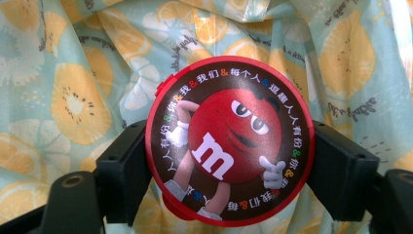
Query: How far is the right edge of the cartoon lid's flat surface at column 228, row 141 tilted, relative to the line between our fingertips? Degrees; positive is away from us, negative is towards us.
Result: -1
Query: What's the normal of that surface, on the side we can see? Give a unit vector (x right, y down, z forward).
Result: [-0.01, -0.03, -1.00]
